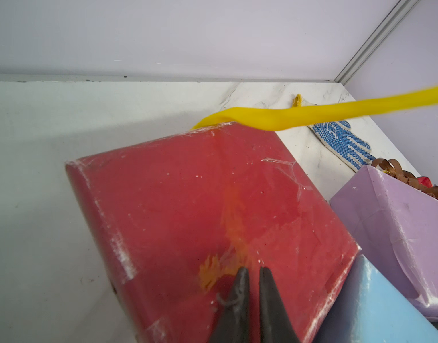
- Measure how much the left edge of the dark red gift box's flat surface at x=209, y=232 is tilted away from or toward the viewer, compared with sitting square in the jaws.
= toward the viewer by 26°
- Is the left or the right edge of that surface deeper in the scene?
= the right edge
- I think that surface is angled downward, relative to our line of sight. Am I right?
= no
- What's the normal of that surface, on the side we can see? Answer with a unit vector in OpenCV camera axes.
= (0.30, -0.54, -0.79)
